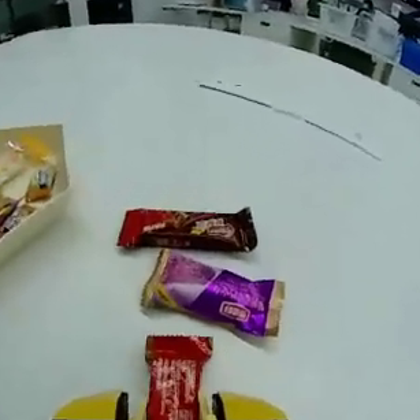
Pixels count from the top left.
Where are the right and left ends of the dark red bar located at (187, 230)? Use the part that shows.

(256, 235) and (117, 226)

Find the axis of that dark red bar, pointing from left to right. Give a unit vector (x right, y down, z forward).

(1.00, 0.07, 0.04)

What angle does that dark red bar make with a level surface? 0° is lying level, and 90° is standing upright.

1°

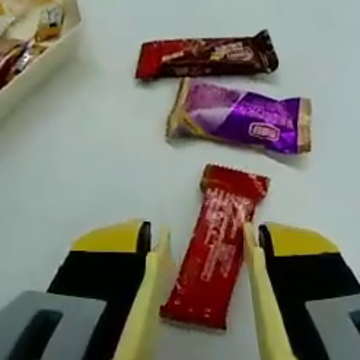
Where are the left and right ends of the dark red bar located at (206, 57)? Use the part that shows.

(135, 59) and (277, 55)

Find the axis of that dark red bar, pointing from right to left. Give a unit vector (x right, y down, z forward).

(-1.00, 0.02, 0.09)

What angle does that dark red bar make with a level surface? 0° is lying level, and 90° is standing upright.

1°

